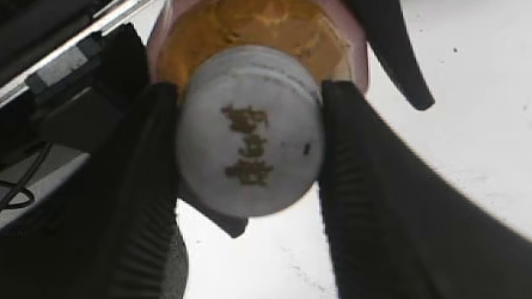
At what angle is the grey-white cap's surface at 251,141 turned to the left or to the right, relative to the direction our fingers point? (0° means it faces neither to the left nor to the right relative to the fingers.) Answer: 3° left
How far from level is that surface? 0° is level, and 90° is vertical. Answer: 1°
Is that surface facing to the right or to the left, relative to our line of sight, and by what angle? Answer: 2° left
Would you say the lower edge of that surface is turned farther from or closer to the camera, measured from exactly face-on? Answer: farther
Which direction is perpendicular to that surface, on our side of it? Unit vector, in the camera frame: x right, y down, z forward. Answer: x=-0.01, y=0.38, z=-0.93
